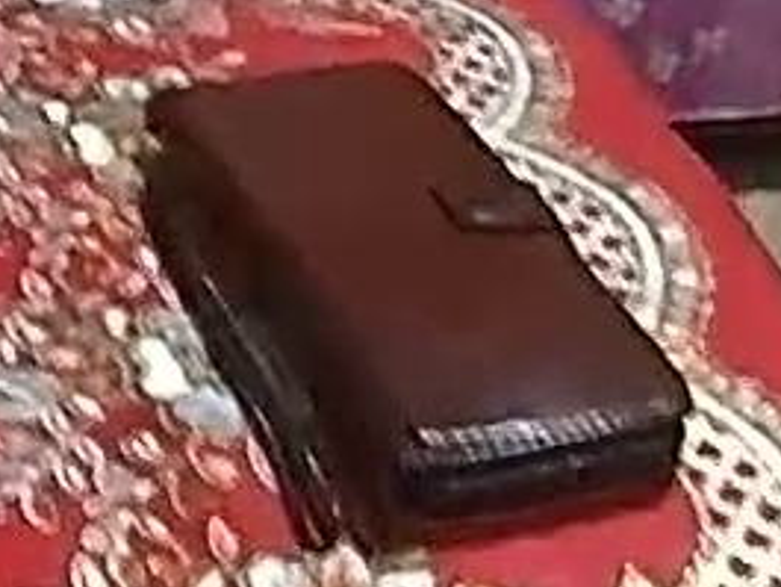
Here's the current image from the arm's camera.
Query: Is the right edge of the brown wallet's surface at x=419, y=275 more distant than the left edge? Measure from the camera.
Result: Yes.
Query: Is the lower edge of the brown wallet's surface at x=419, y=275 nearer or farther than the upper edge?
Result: Nearer.
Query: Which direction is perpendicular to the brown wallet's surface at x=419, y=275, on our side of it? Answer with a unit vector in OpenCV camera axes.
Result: (0.14, -0.83, -0.54)
